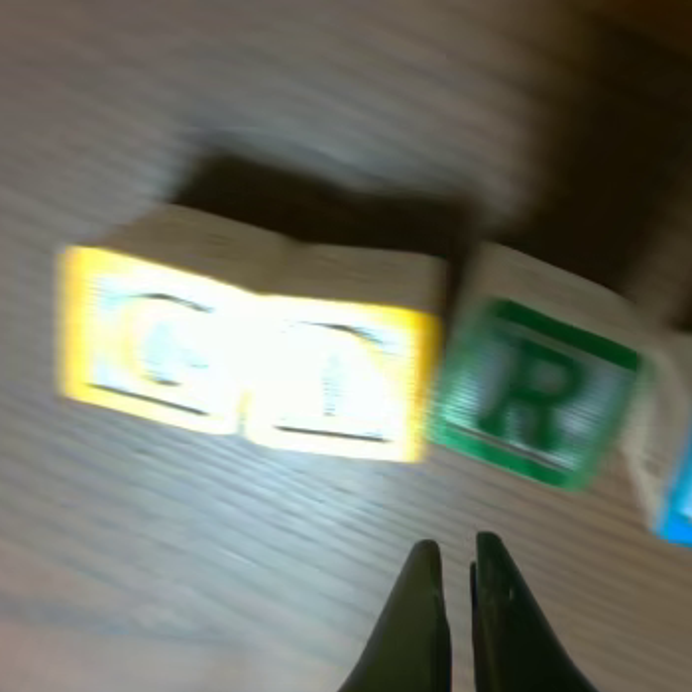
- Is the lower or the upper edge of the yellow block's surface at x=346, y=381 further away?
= the lower edge
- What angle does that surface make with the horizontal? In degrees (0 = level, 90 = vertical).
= 2°
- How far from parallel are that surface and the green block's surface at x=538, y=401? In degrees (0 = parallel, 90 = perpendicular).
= 3°
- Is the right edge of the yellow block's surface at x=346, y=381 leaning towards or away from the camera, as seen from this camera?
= towards the camera
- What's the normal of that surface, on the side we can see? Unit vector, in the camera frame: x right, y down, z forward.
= (-0.16, 0.40, -0.90)
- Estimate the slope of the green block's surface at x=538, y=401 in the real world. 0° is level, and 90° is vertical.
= 4°
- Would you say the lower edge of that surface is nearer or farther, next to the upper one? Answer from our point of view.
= farther
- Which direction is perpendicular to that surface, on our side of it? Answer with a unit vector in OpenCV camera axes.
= (-0.19, 0.35, -0.92)
